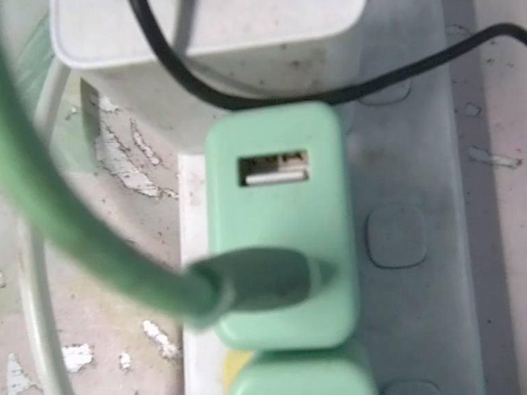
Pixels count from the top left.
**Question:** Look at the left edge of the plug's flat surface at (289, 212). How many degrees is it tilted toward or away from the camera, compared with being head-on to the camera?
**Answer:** 3° away from the camera

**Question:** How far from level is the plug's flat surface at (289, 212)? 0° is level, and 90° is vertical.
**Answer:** 3°

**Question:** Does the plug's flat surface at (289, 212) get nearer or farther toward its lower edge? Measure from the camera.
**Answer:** nearer

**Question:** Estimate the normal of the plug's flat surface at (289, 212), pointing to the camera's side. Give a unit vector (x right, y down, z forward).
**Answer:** [-0.11, -0.20, -0.97]

